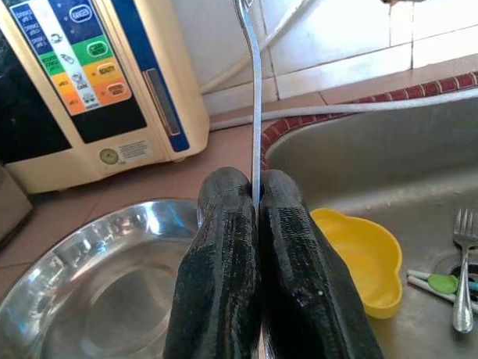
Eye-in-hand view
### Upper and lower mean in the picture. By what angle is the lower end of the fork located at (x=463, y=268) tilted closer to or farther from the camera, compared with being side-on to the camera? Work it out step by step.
Ends: lower (x=461, y=332); upper (x=467, y=209)
Axis, upper to lower (right, down, forward): (-0.51, 0.55, -0.66)
Result: 45 deg closer

